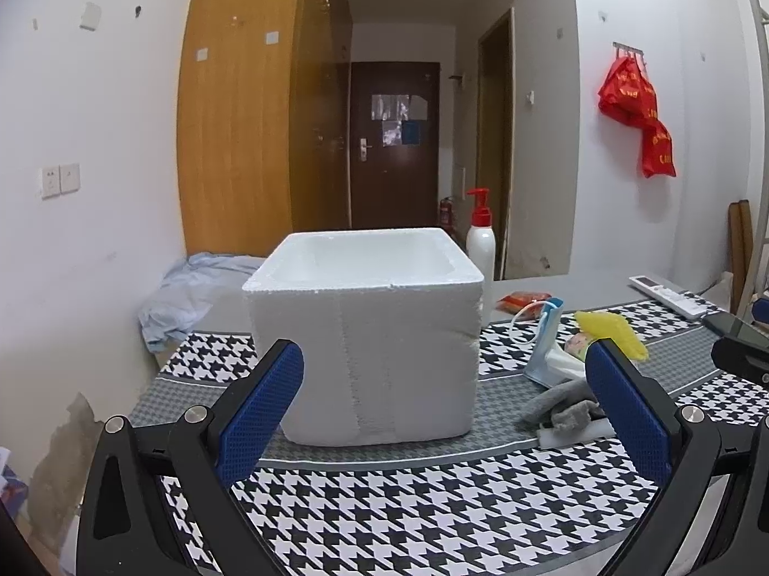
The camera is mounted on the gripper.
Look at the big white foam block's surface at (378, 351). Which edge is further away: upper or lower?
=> the lower edge
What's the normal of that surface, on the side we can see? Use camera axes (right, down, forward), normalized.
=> [0.05, 0.38, -0.92]
